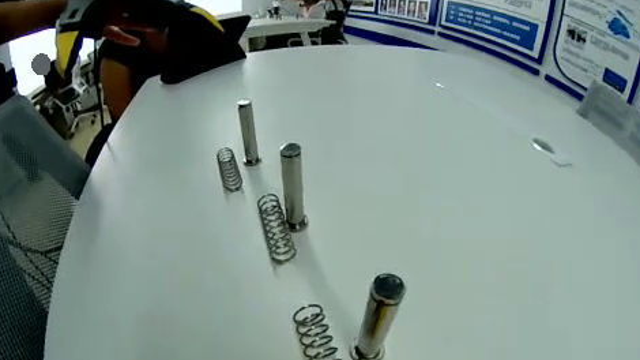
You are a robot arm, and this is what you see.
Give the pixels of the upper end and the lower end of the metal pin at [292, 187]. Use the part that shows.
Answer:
[290, 143] and [296, 231]
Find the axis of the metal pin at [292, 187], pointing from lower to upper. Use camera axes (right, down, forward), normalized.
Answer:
(0.01, -0.80, -0.60)
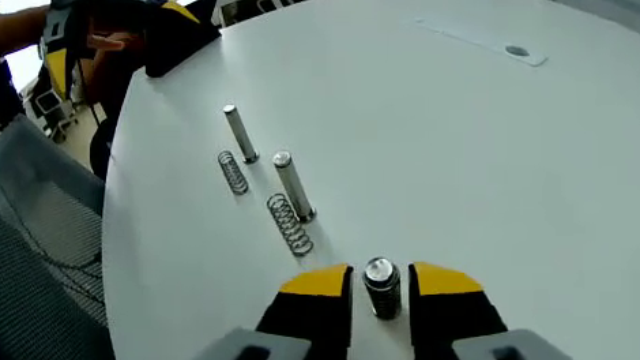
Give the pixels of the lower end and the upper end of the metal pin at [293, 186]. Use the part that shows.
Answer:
[308, 221] and [278, 151]
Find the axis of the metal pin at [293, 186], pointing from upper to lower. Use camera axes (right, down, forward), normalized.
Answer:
(0.22, 0.66, 0.72)
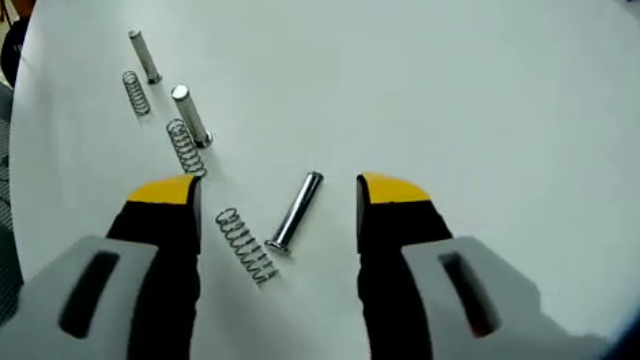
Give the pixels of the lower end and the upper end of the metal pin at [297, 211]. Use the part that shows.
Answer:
[275, 249] and [317, 172]
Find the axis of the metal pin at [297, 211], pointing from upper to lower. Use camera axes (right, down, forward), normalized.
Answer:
(-0.36, 0.81, -0.46)
